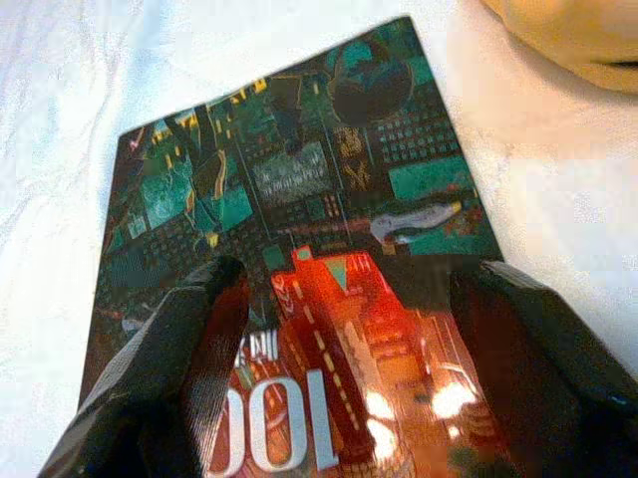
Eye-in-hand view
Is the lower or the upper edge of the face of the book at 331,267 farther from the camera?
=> Upper.
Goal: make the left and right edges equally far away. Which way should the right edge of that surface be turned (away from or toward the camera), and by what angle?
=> Turn it away from the camera by 21°.
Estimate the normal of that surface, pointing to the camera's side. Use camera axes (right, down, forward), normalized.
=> [-0.36, -0.37, -0.86]
